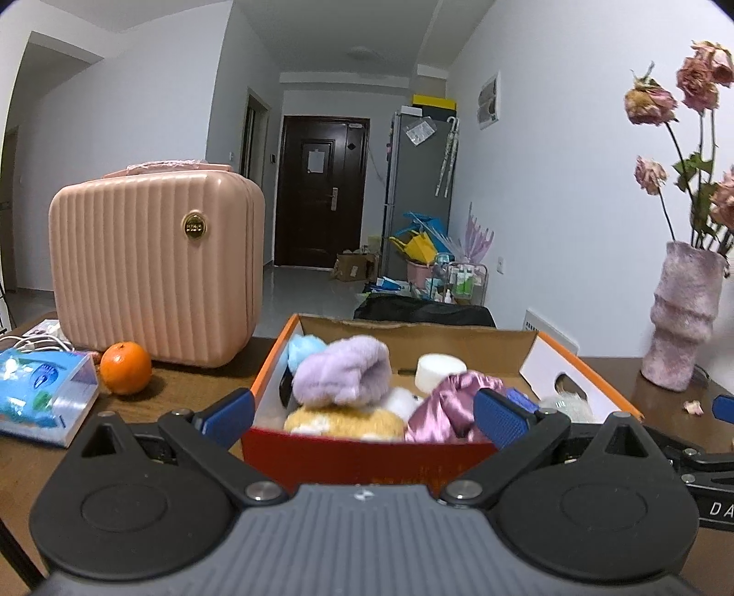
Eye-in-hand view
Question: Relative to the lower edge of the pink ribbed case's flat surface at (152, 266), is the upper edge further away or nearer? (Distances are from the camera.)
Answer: nearer

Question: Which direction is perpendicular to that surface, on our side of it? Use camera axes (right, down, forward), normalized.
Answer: x=0.06, y=0.27, z=-0.96

